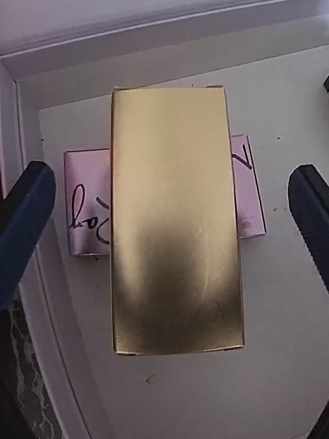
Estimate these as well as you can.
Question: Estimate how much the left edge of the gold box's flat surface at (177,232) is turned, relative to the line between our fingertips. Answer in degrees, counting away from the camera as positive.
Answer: -1

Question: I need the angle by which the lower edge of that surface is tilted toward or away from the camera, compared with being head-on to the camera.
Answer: 3 degrees toward

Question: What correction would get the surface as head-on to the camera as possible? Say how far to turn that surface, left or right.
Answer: Turn it 4 degrees left

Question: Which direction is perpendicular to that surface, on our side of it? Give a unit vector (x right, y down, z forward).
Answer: [0.03, -0.09, -1.00]

